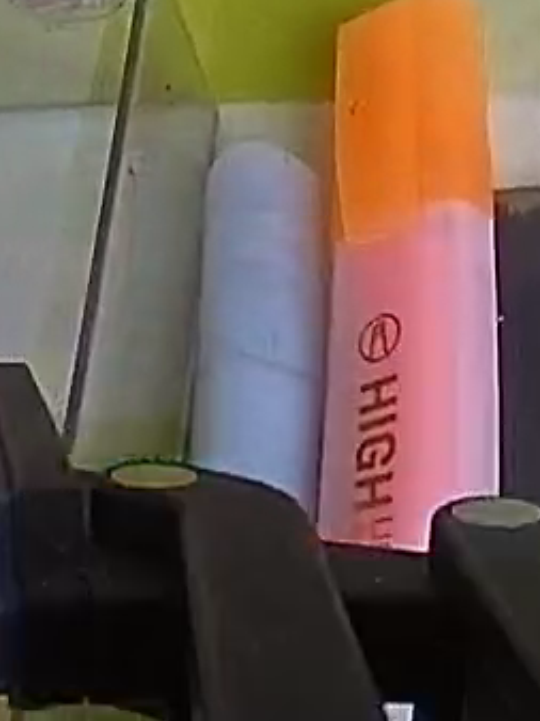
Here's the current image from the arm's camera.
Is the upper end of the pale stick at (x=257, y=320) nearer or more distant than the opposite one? More distant.
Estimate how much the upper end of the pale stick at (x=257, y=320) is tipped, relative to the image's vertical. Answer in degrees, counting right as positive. 2
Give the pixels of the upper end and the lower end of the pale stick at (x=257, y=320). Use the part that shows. (x=261, y=137) and (x=250, y=503)
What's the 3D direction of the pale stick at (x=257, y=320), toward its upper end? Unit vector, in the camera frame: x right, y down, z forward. [0.02, -0.87, 0.49]
